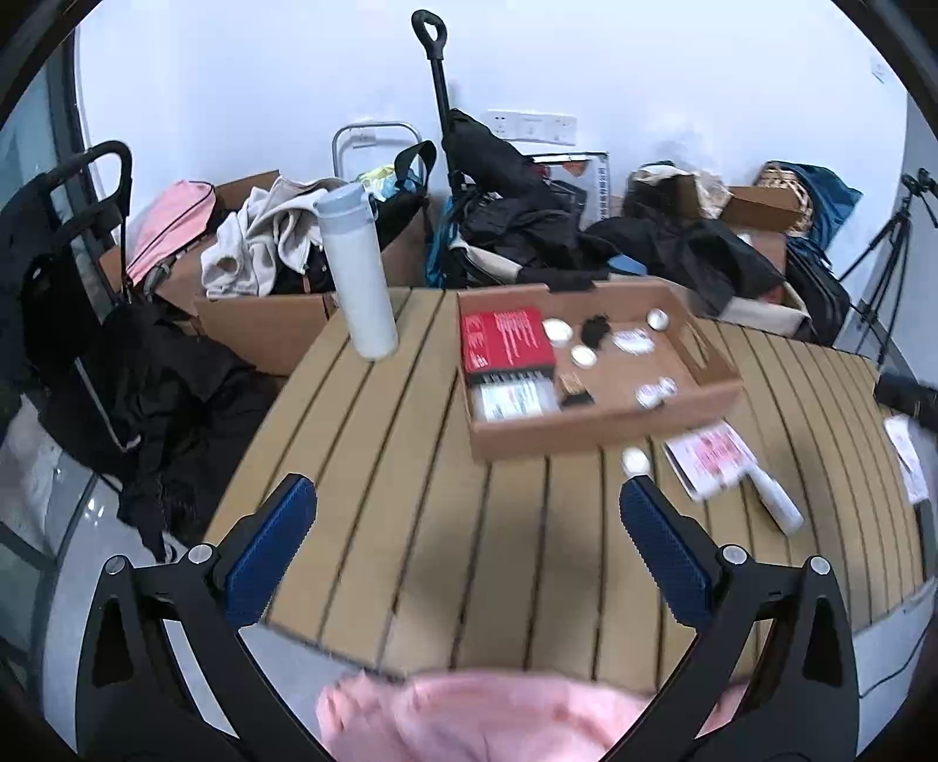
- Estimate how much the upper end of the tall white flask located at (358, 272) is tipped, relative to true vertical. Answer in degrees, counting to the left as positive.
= -1
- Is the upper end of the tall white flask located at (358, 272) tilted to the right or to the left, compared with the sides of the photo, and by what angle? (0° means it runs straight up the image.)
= left by 13 deg
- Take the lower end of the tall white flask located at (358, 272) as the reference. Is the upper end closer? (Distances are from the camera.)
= yes
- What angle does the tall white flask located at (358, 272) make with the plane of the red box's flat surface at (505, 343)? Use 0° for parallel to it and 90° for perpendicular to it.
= 89 deg
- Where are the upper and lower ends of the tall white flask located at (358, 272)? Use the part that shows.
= (340, 186) and (379, 358)
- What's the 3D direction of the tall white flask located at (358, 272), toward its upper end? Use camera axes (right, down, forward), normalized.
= (-0.02, -0.68, -0.74)
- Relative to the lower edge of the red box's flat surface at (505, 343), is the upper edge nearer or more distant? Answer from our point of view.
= more distant
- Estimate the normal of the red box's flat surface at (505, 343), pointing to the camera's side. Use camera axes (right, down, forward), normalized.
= (-0.04, -0.67, -0.74)
